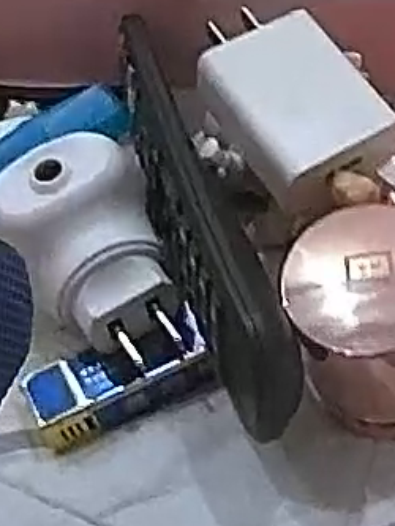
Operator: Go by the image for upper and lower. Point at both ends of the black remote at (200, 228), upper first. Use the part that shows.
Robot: (121, 17) and (291, 434)
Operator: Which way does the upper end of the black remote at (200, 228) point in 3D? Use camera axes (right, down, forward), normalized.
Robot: (-0.29, -0.75, 0.60)
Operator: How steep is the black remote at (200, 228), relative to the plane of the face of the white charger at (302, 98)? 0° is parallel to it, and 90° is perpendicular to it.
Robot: 11°.
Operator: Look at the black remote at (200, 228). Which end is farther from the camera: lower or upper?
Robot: The upper end.
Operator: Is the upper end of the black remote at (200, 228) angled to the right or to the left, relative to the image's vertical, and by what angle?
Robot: 22° to the left.
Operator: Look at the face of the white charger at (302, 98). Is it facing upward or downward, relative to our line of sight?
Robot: Upward.
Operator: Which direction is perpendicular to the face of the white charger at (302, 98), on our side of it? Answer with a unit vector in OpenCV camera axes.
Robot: (-0.03, -0.45, -0.89)
